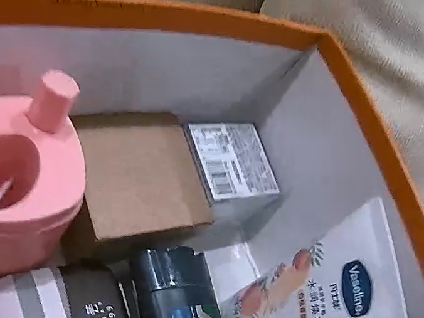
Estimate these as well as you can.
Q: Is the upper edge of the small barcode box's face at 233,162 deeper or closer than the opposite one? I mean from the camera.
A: Deeper.
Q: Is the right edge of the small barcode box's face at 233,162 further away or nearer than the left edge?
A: Further away.
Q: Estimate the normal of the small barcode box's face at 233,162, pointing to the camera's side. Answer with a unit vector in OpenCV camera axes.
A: x=0.58, y=-0.42, z=-0.70
